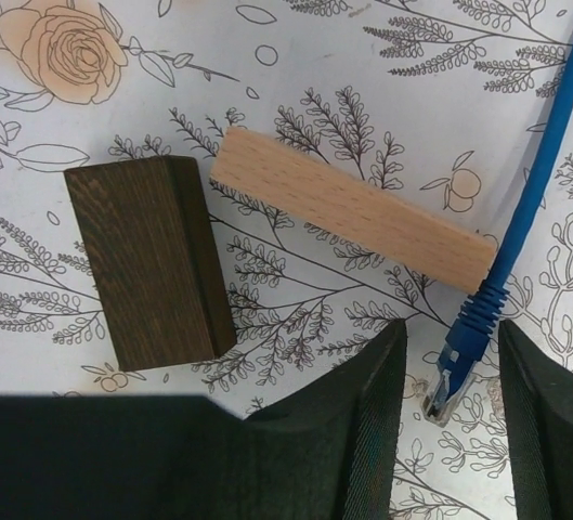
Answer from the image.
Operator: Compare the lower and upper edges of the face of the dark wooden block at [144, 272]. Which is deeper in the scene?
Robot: The lower edge.
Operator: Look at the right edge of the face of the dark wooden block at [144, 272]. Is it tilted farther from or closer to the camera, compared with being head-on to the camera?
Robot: Closer to the camera.
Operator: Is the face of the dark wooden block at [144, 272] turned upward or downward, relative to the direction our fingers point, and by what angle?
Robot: 40° upward.
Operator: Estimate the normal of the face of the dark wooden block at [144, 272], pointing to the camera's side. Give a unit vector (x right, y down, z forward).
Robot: [-0.23, 0.17, -0.96]
